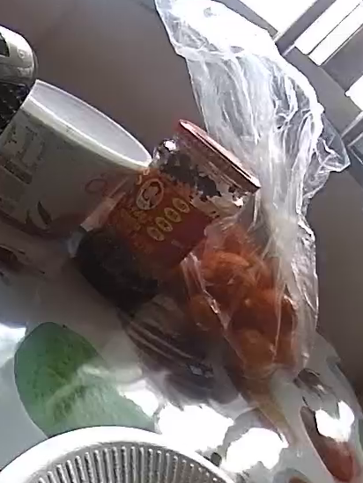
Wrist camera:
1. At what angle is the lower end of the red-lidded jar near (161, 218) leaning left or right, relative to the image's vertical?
Left by 39°
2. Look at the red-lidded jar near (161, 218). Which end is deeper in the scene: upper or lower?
Lower
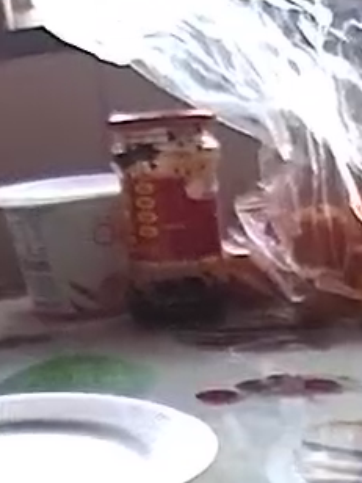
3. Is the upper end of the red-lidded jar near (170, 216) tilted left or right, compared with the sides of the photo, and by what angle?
Left by 5°
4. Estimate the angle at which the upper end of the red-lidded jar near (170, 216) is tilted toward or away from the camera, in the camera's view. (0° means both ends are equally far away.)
Toward by 8°
